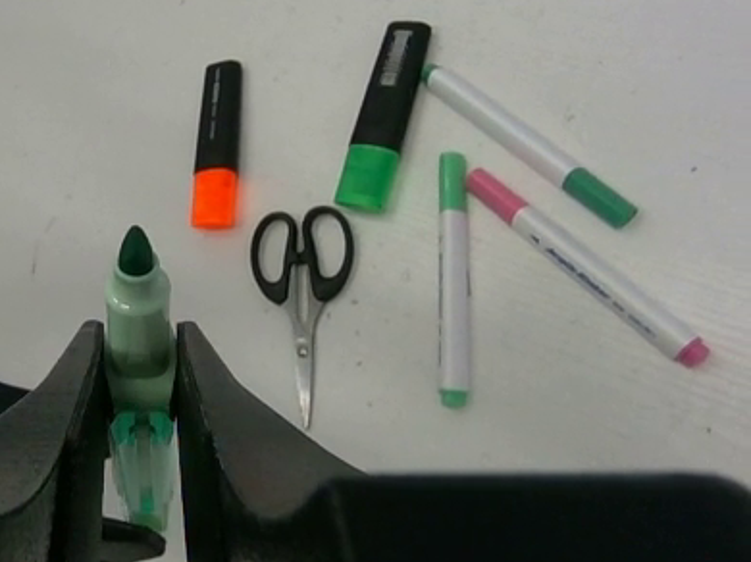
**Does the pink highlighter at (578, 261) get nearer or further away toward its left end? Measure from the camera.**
further away

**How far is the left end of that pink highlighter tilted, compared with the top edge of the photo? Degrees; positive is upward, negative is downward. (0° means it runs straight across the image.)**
38

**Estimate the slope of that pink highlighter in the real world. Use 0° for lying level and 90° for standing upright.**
0°

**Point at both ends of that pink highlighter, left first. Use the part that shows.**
(469, 175) and (703, 360)

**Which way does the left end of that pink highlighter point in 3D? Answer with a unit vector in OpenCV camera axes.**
[-0.65, -0.67, 0.36]

